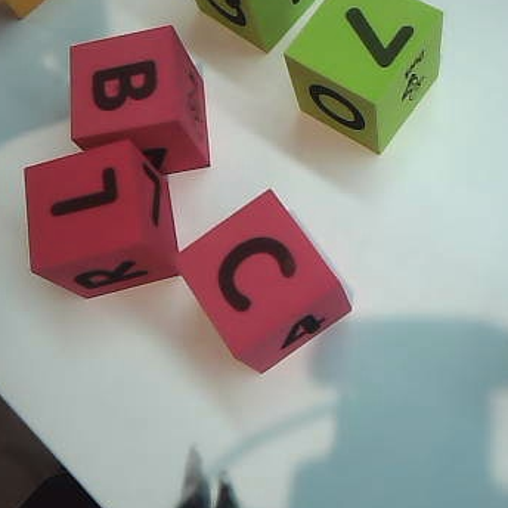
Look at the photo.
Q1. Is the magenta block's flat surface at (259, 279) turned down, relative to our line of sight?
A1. No

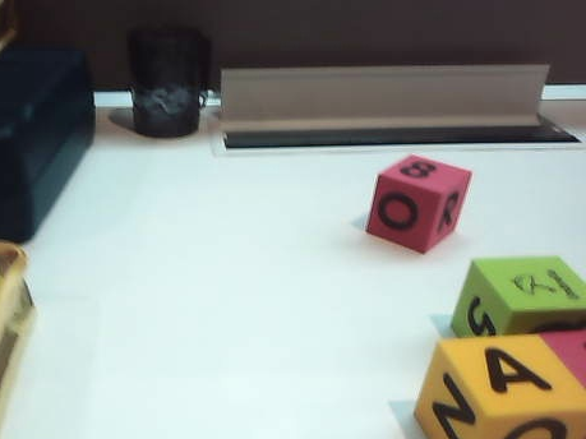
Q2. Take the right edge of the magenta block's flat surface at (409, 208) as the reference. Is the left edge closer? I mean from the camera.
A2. No

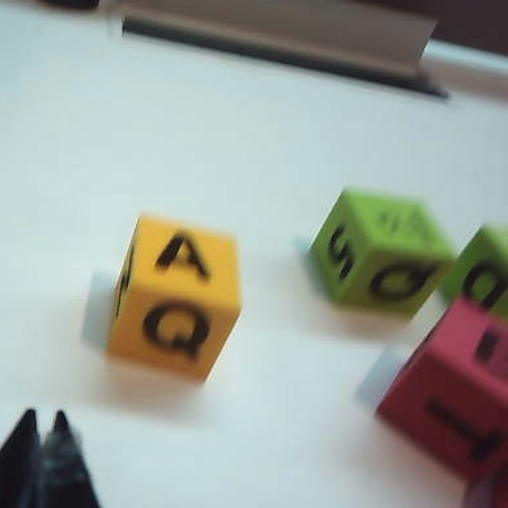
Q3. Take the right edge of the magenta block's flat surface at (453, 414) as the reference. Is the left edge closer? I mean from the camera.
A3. No

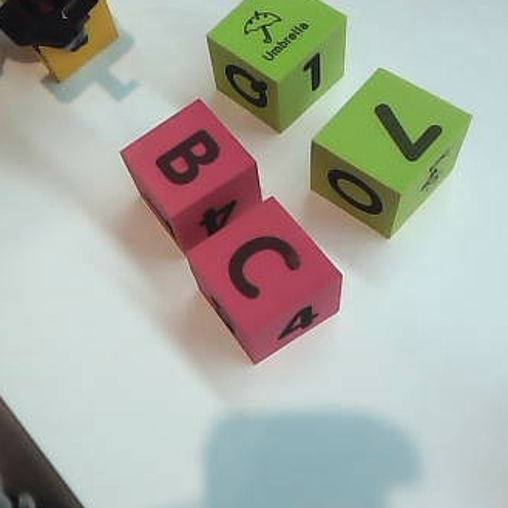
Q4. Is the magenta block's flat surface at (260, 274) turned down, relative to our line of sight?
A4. No

